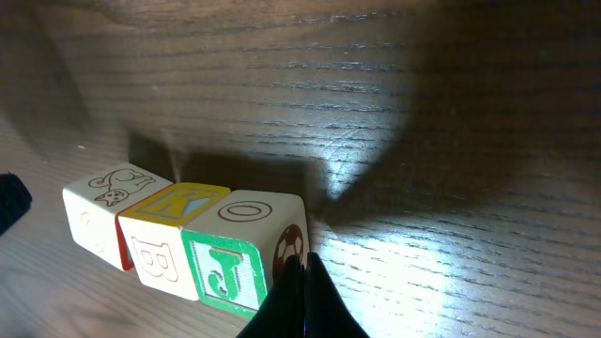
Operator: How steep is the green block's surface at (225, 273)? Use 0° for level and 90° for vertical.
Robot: 3°
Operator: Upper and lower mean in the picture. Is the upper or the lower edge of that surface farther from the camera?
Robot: lower
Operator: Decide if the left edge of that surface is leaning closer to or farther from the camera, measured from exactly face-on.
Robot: farther
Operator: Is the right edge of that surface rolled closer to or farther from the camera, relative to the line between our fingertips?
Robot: closer
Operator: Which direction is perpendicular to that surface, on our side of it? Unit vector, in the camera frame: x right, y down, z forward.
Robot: [-0.39, 0.33, -0.86]
